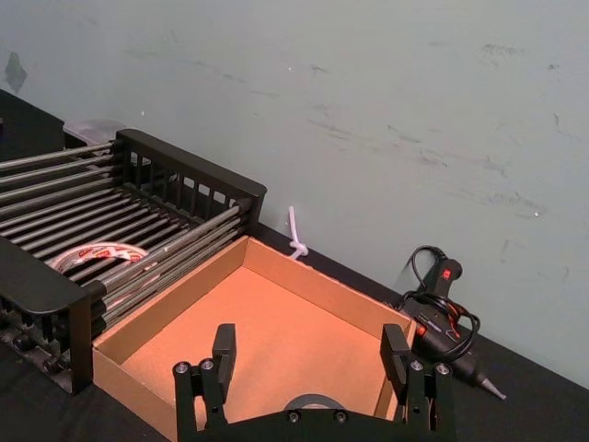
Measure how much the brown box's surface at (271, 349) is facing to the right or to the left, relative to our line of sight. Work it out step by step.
Normal (right, down, forward): [0.25, -0.85, -0.47]
Result: 16° to the right
